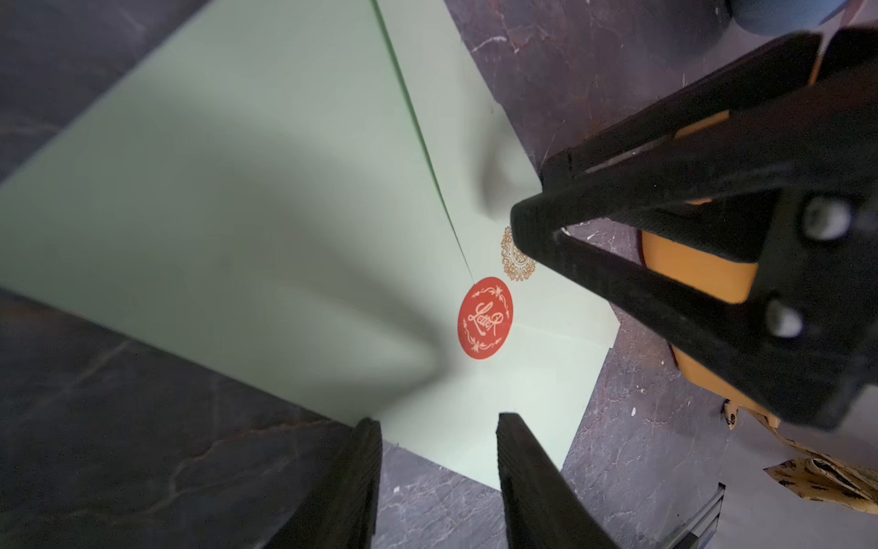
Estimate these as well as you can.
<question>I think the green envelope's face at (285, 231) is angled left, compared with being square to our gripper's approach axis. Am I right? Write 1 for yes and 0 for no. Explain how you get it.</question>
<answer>Normal (right, down, forward): x=0.59, y=0.16, z=-0.79
Fingers: x=0.00, y=-0.48, z=0.88
Result: 0</answer>
